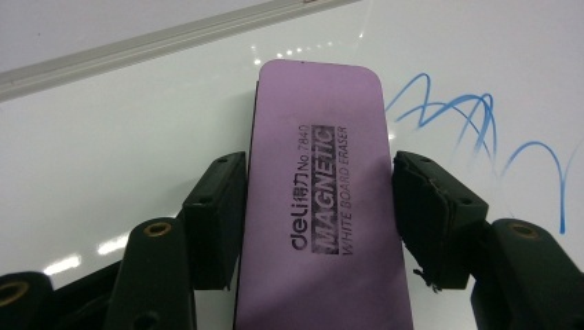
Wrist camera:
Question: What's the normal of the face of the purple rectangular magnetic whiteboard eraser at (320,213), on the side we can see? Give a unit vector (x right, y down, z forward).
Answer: (0.07, -0.43, -0.90)

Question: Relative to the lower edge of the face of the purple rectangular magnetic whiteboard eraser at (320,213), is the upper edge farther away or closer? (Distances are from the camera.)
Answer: farther away

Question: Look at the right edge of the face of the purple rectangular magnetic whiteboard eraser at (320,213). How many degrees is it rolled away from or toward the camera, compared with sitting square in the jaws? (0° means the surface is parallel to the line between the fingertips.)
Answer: 4 degrees away

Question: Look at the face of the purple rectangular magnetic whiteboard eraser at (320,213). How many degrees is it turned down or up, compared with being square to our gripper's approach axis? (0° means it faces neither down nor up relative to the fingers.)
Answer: 43 degrees up

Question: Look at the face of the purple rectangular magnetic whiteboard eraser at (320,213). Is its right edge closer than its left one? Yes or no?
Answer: no

